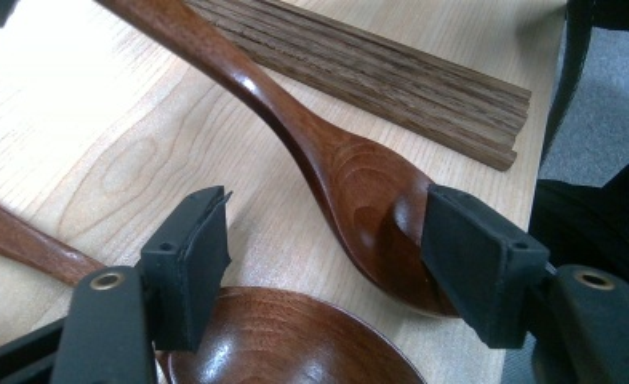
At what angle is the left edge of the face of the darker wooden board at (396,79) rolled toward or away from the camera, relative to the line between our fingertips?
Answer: toward by 2 degrees
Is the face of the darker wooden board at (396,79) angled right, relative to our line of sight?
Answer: yes
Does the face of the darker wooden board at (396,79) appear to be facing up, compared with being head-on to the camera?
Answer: yes
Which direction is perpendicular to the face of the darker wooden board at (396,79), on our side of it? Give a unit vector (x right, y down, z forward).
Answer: (0.09, -0.47, -0.88)
